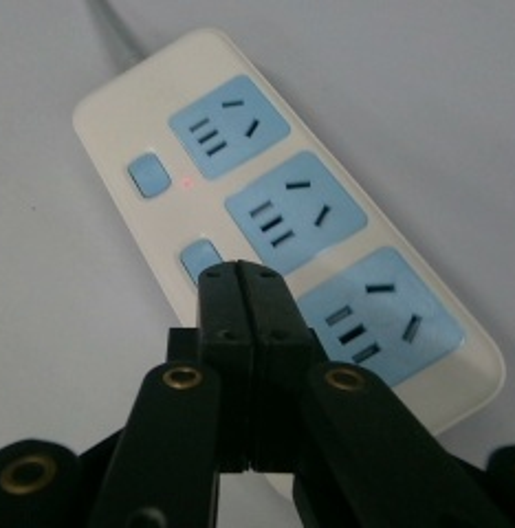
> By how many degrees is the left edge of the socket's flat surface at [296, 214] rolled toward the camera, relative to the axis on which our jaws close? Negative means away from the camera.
-15
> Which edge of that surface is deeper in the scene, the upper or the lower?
Upper
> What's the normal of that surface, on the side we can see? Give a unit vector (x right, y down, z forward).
(-0.11, -0.36, -0.93)
